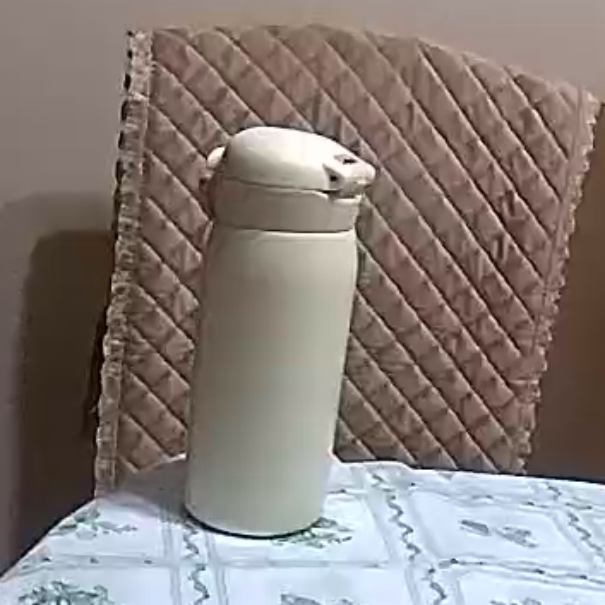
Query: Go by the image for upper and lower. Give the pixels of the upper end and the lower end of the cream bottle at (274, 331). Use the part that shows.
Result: (292, 128) and (258, 537)
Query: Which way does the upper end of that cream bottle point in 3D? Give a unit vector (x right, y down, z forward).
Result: (0.08, -0.96, -0.26)
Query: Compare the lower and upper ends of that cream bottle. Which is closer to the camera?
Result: upper
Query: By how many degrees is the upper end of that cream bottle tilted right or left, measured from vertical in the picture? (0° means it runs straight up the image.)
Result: right by 5 degrees
